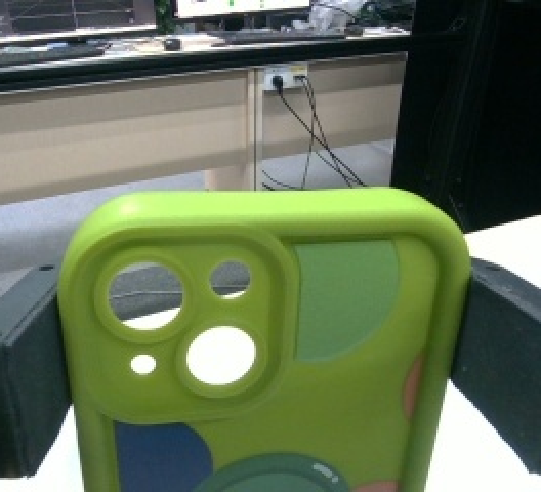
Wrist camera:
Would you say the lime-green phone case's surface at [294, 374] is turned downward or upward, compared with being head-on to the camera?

down

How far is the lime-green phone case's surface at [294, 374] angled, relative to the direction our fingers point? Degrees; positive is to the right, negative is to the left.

6

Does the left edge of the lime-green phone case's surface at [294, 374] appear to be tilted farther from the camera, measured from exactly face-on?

no

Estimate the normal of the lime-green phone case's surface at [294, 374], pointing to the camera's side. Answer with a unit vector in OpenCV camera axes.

x=0.20, y=0.29, z=-0.94

